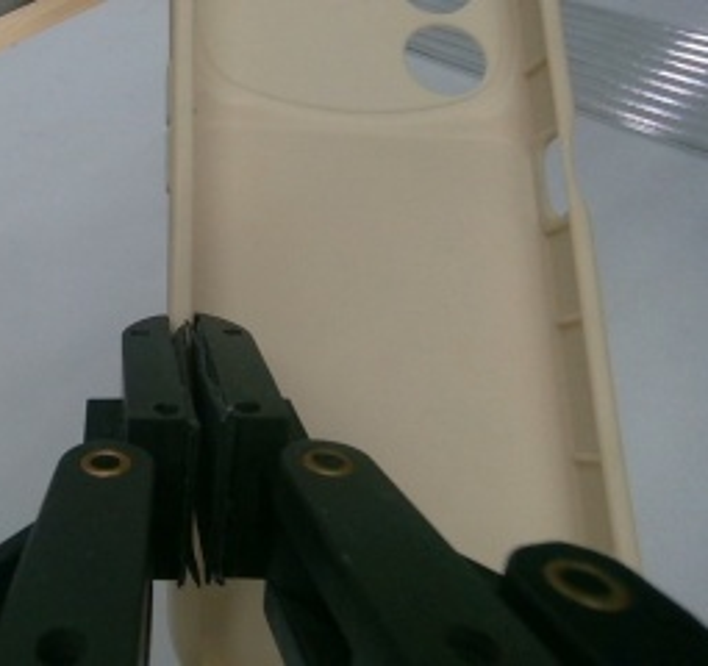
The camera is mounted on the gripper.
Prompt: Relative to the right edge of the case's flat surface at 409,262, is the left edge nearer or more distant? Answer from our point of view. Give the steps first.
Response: Normal (right, down, forward): [0.37, -0.20, -0.91]
Result: nearer

